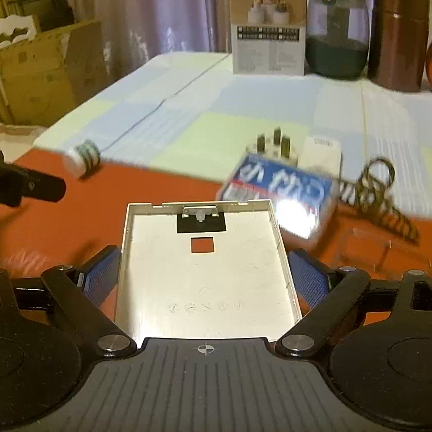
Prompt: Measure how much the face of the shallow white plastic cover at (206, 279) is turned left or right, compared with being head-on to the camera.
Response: 0°

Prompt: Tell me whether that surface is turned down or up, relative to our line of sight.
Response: up

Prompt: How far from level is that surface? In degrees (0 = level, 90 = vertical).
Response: 5°

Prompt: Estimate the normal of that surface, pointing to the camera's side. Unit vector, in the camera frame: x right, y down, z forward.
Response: [0.02, -0.68, -0.73]

